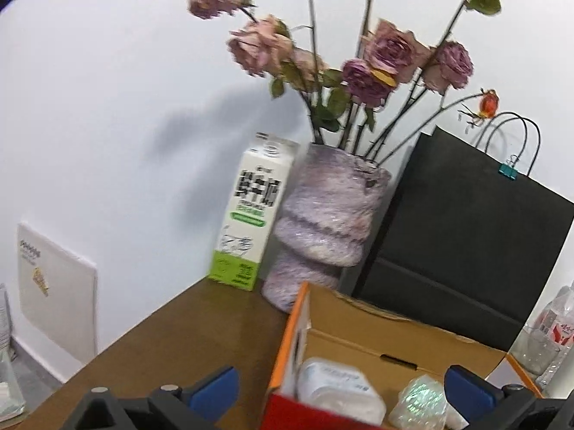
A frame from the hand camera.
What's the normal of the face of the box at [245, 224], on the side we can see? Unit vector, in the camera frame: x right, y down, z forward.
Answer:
[-0.04, 0.15, -0.99]
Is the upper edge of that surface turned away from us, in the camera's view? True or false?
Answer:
false
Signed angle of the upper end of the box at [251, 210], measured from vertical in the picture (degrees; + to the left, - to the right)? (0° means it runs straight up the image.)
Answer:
-16
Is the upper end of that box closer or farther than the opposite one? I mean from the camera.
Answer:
closer
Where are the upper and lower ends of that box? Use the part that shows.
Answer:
[274, 136] and [232, 286]
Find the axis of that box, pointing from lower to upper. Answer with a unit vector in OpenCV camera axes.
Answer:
[0.29, -0.95, -0.15]
